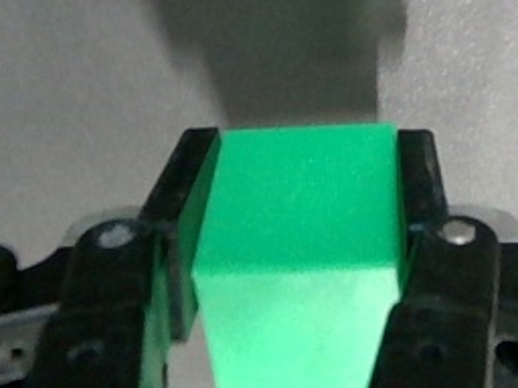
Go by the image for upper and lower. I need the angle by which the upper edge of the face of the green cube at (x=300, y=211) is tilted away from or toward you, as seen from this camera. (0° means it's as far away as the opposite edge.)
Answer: Away from me by 41°.
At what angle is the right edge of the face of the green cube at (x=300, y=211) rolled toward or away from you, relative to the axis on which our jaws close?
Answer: 0°.
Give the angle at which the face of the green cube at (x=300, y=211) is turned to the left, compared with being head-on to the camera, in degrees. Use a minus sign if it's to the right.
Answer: 5
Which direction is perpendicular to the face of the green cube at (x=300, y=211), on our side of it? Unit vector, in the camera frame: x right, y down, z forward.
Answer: x=-0.09, y=-0.67, z=-0.74
